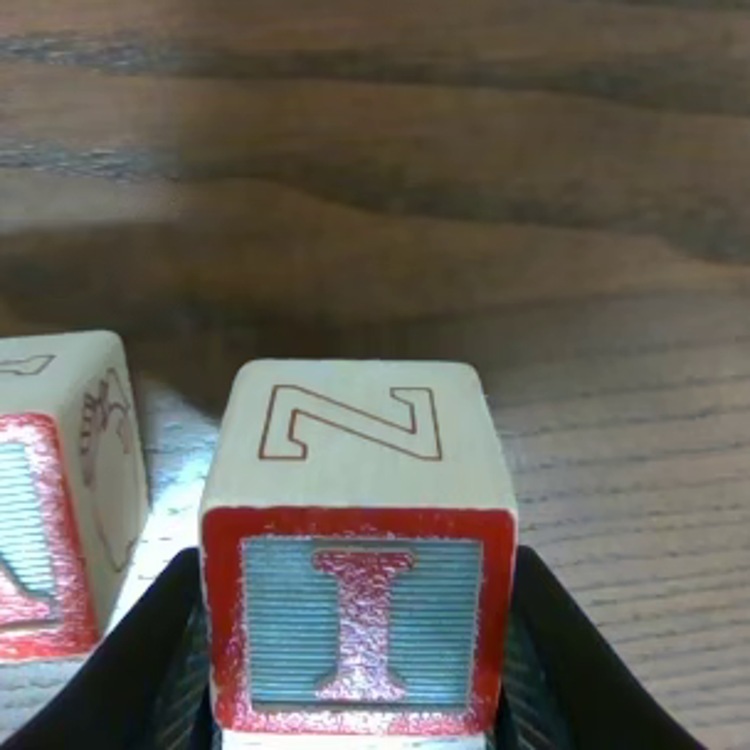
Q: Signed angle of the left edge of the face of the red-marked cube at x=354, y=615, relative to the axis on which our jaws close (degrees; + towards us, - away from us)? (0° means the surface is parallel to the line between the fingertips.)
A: -2
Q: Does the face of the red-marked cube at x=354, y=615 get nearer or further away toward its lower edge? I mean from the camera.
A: Further away.
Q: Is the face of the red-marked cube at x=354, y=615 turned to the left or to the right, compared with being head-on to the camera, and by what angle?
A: 1° to the left.
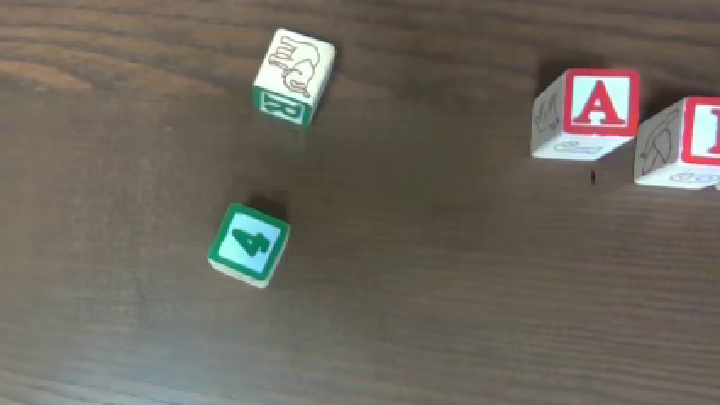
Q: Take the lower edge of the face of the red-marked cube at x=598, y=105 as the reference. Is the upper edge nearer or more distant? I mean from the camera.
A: More distant.
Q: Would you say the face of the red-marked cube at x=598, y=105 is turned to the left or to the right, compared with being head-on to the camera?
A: To the right.
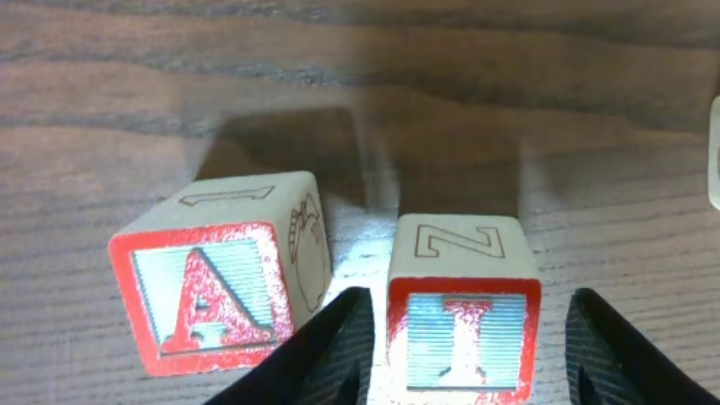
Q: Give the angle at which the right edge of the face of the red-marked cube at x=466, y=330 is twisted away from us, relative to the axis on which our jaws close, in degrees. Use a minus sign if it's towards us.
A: 5
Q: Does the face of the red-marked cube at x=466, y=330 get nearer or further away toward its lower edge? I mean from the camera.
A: Further away.
